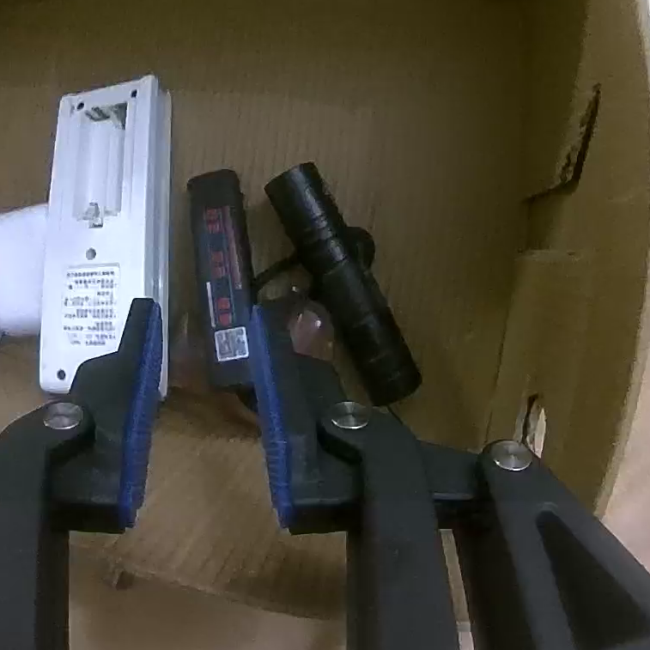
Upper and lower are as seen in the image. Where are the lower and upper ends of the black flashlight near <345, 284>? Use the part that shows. <402, 397> and <285, 171>
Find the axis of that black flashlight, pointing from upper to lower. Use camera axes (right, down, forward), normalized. [0.46, 0.88, 0.10]
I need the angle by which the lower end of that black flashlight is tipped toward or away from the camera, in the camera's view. away by 3°
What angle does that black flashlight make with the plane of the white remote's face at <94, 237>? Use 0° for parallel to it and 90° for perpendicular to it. 14°
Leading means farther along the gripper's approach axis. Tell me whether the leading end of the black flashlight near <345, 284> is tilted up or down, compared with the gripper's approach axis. up
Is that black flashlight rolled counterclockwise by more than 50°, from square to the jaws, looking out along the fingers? no
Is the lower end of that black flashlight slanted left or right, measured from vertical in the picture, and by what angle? right by 27°
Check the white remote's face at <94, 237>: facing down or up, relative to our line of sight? up
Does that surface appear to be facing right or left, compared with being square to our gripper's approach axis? left
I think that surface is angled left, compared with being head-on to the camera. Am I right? yes
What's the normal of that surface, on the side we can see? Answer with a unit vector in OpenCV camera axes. [-0.15, -0.08, -0.98]
